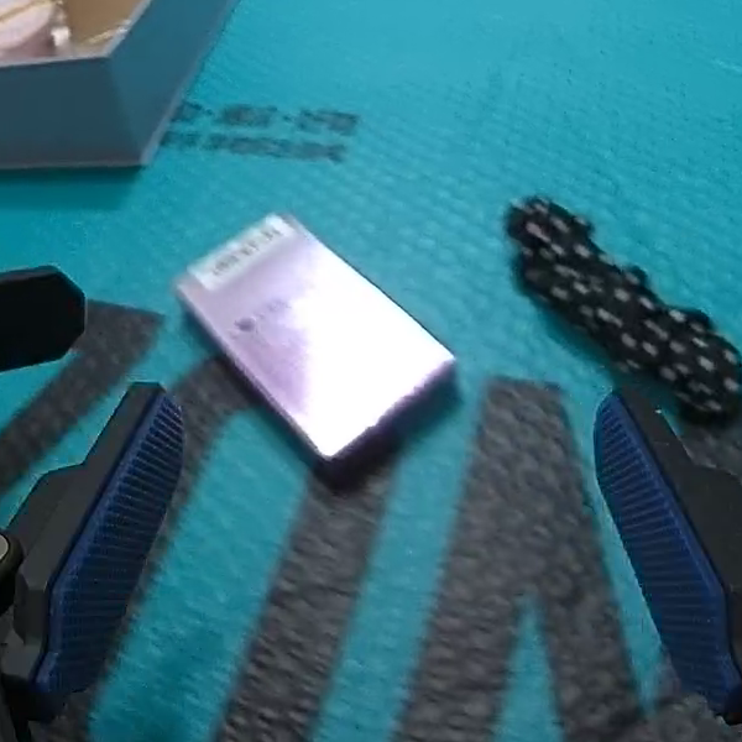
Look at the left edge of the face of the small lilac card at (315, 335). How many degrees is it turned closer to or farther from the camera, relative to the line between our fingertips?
Farther from the camera by 6°.
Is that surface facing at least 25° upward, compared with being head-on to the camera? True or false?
True.
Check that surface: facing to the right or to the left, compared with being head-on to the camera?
To the left.
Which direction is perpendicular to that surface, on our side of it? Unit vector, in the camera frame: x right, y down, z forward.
[-0.12, -0.54, -0.83]
